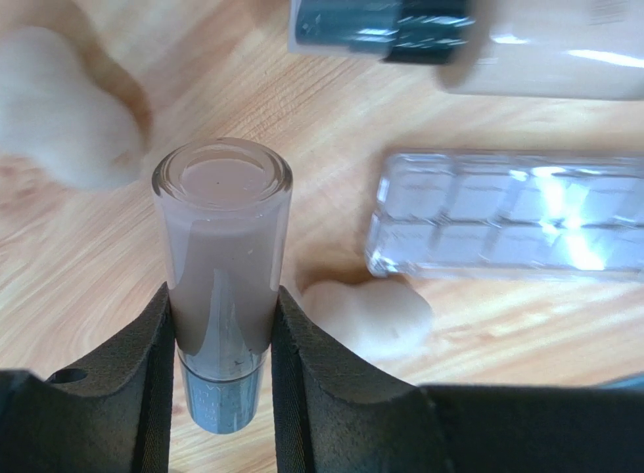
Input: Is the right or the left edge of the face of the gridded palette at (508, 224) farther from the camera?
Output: The right edge
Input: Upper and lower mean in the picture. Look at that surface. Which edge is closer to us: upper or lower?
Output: The upper edge
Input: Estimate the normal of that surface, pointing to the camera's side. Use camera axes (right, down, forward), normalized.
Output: [0.11, 0.59, -0.80]
